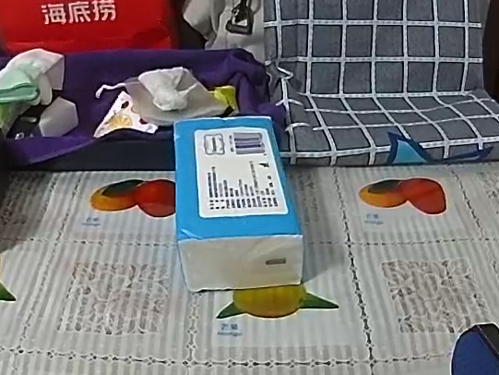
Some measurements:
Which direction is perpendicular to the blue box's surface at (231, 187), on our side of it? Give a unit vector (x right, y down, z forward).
x=0.02, y=-0.77, z=-0.63
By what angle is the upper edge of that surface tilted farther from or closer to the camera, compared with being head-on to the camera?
farther by 51°
